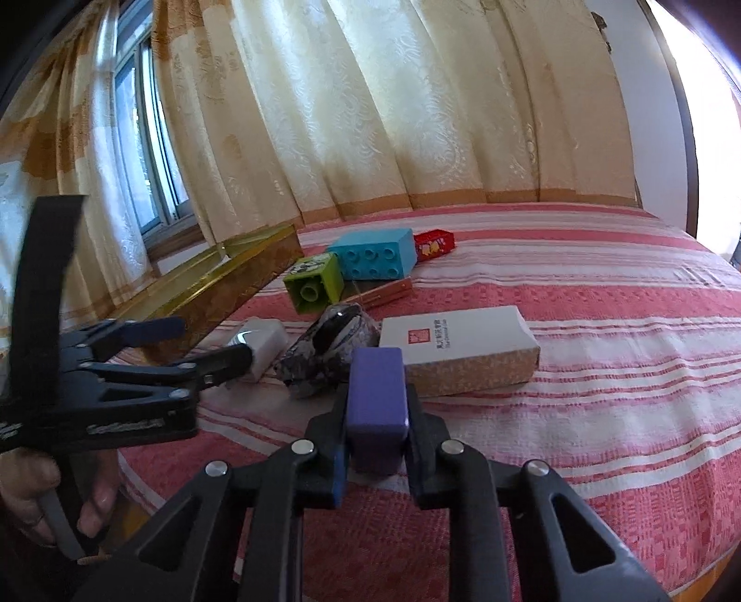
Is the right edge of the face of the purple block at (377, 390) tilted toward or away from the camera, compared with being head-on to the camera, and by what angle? 4 degrees toward the camera
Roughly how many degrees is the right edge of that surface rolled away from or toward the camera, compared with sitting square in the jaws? 4 degrees toward the camera
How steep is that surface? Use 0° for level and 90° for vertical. 11 degrees
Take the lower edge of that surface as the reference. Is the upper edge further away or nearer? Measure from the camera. further away
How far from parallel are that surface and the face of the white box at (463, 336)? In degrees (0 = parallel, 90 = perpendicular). 11 degrees
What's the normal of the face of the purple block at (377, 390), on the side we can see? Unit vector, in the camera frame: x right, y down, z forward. x=-0.06, y=-0.83, z=-0.56
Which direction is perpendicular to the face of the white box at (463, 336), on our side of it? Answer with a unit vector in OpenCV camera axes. x=-0.21, y=-0.86, z=-0.45
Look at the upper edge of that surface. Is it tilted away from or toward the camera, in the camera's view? away from the camera
